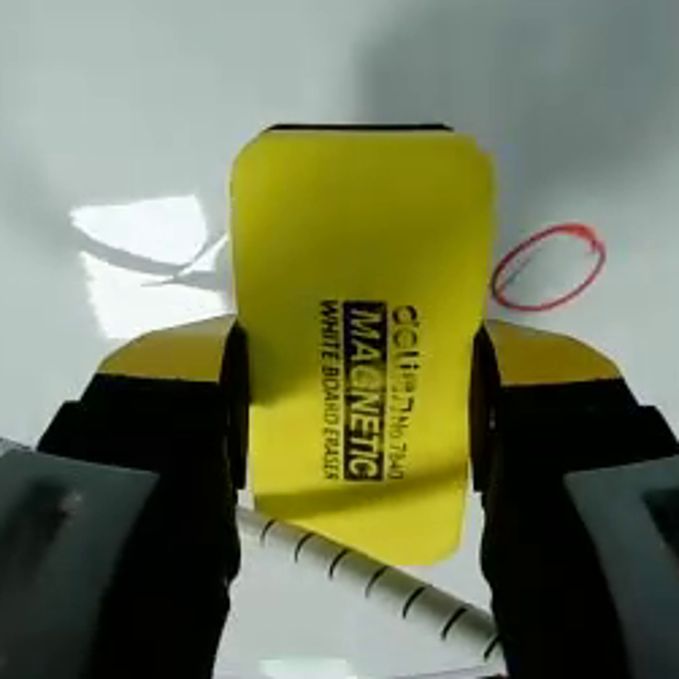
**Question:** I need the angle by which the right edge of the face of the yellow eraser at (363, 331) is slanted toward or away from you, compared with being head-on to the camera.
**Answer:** 3 degrees toward.

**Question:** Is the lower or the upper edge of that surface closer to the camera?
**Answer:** Upper.

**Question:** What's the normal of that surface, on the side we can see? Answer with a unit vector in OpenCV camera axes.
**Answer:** [-0.10, 0.37, -0.92]

